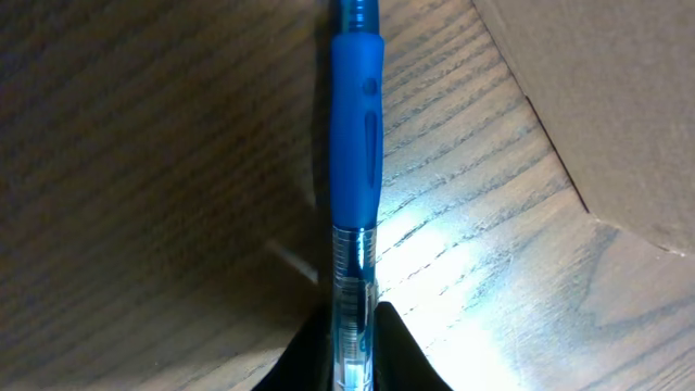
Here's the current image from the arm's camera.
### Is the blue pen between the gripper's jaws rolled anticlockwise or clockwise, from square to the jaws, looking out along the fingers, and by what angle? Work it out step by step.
Ends: upper 359,0; lower 351,390
Axis, lower to upper (right, down, forward): [0.01, -0.97, -0.23]
Fingers: [0.01, -0.44, 0.90]
Result: 0°

